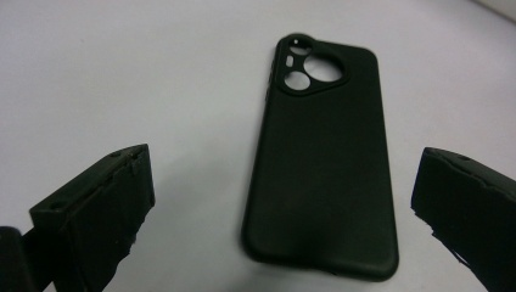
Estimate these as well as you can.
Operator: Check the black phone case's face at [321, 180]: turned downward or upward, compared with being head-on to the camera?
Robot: Up
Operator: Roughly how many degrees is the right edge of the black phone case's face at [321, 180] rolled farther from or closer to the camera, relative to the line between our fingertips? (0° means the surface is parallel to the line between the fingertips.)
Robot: Farther by 4 degrees
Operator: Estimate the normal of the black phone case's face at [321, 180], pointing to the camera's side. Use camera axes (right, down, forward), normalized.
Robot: (0.06, -0.51, -0.86)
